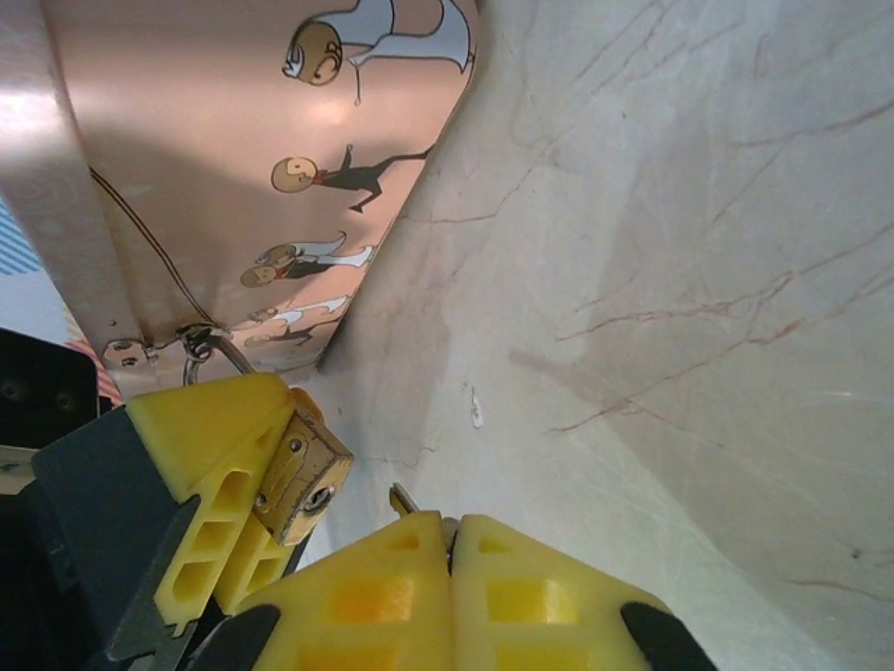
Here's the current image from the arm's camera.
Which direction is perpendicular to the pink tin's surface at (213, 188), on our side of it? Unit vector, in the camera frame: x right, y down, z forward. x=0.41, y=0.87, z=-0.26
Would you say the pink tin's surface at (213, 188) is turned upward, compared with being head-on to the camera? no
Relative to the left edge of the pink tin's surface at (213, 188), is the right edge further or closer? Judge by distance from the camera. further
